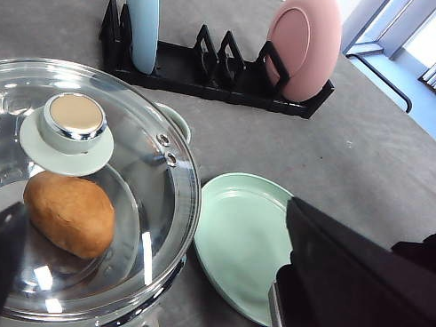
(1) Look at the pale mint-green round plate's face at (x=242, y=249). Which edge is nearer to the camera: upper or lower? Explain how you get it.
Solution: Normal (right, down, forward): x=0.44, y=-0.59, z=-0.68
Result: lower
